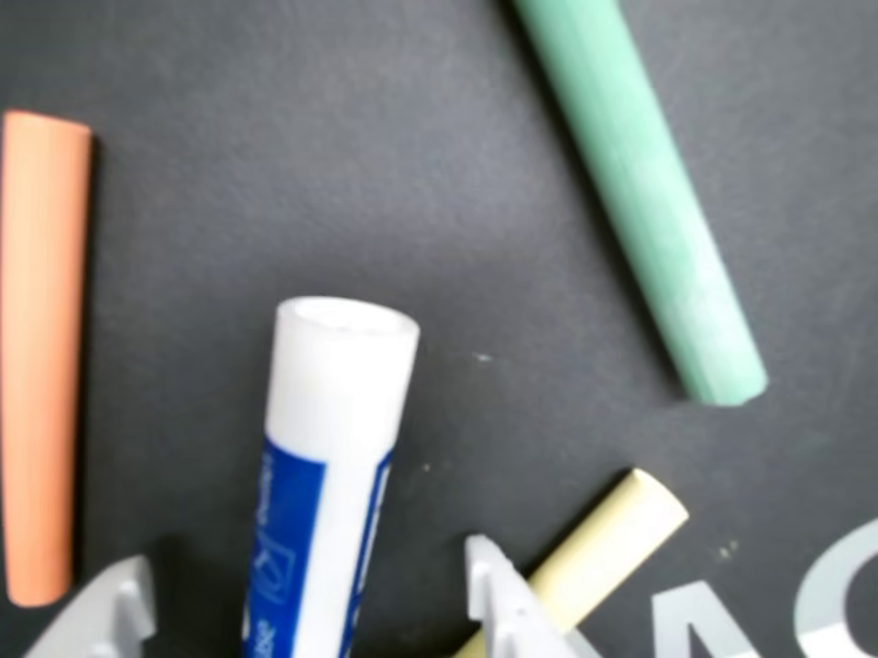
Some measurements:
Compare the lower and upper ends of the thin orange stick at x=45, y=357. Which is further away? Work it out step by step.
Ends: lower x=42, y=605; upper x=58, y=118
Axis, upper to lower (right, down, forward): (-0.26, 0.93, 0.25)
Result: the lower end
